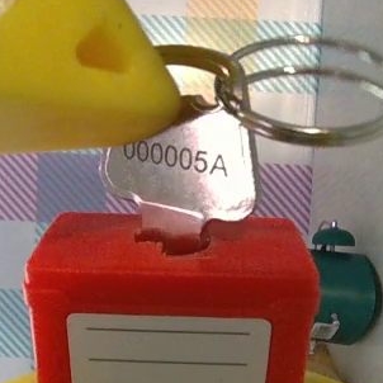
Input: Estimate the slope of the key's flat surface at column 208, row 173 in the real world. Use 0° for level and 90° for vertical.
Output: 88 degrees
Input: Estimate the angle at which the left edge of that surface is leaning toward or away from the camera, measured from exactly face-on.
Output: 3 degrees toward the camera
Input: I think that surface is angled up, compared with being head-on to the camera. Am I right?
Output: no
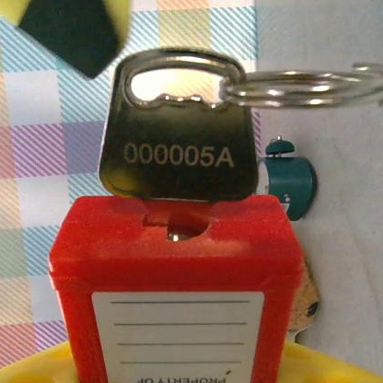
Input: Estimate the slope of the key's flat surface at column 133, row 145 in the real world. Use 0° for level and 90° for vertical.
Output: 71 degrees
